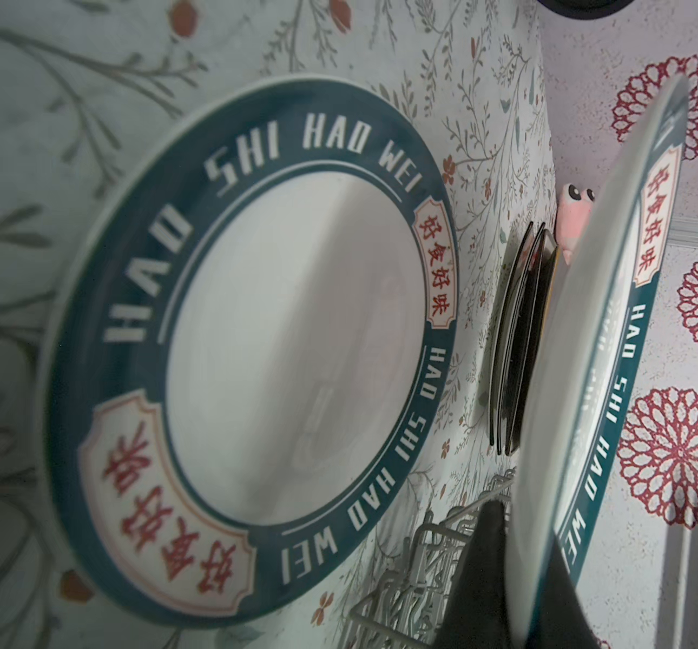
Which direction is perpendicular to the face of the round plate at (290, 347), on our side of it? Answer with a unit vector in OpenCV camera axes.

x=0.77, y=0.18, z=-0.61

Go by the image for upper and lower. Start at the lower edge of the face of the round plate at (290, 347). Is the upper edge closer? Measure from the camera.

Yes

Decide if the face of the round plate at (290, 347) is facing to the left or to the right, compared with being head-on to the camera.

To the right

